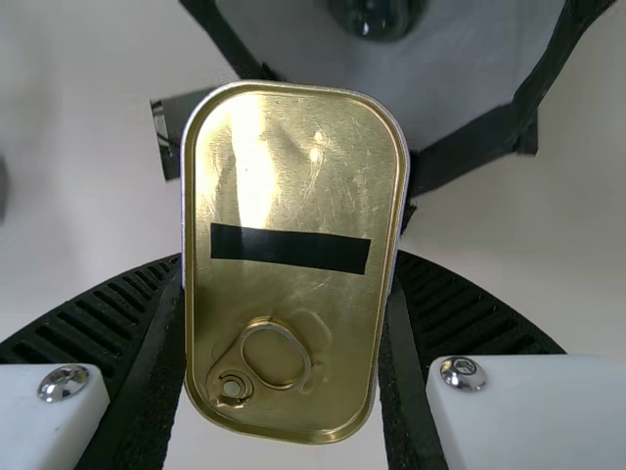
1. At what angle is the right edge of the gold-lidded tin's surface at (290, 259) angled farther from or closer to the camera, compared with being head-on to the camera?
Closer to the camera by 7°.
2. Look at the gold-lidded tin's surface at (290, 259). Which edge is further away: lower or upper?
The lower edge.
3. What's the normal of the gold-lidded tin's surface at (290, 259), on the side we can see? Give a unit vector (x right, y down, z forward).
(-0.07, 0.16, -0.98)
